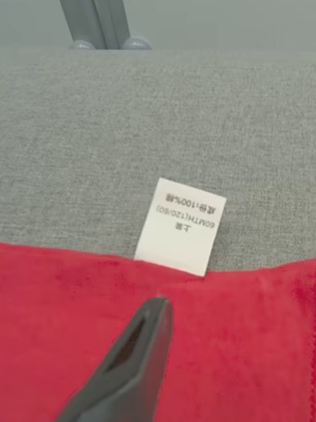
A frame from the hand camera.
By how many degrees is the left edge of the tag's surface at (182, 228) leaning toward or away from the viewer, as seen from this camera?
4 degrees toward

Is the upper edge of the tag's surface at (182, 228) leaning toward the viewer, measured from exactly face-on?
no

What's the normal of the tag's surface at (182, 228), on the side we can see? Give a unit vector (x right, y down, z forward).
x=0.03, y=-0.24, z=-0.97

